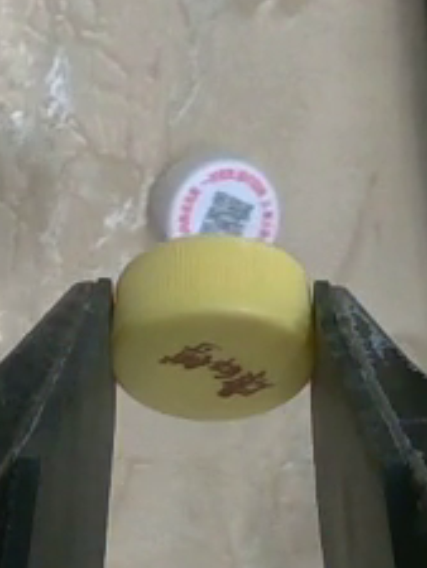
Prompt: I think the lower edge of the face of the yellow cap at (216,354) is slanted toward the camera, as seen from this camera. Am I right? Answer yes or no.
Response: No.

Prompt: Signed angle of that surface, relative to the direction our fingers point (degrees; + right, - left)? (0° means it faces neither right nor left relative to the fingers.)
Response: -1

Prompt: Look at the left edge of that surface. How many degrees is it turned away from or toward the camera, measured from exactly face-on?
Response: 2 deg away.

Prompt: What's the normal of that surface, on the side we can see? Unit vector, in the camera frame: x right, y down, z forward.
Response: x=-0.02, y=0.79, z=-0.61

